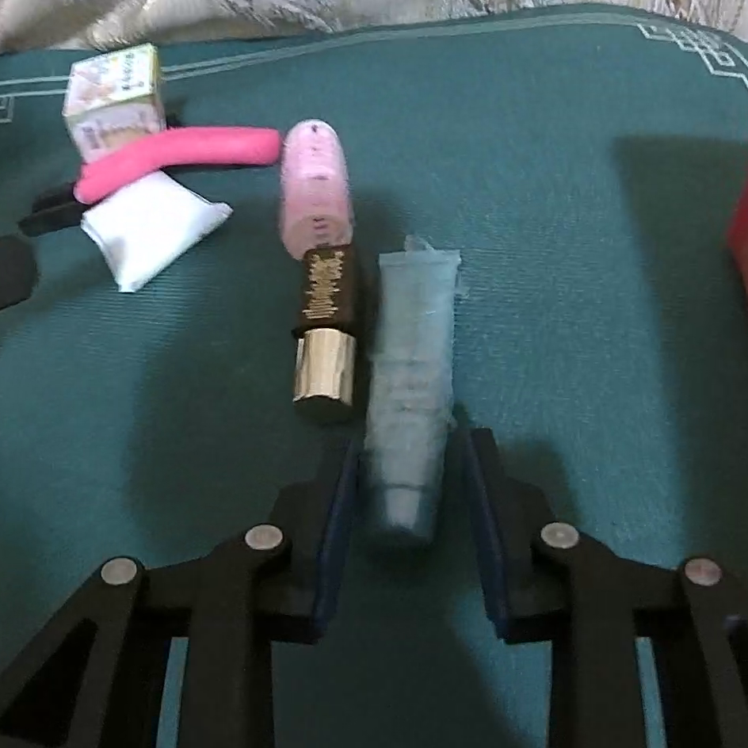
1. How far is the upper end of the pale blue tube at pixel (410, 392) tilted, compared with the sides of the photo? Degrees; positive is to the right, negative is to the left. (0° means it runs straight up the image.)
3
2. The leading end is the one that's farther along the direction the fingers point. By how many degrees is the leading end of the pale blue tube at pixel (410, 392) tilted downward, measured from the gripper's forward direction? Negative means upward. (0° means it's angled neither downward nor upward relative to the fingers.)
-38
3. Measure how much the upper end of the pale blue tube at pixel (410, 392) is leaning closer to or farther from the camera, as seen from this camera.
farther by 31 deg
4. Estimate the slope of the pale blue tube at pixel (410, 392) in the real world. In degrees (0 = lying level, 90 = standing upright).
0 deg
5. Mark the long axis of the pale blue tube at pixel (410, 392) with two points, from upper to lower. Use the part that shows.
(417, 237) and (403, 546)
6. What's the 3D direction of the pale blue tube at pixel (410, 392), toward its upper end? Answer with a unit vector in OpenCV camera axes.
x=0.08, y=-0.86, z=0.50
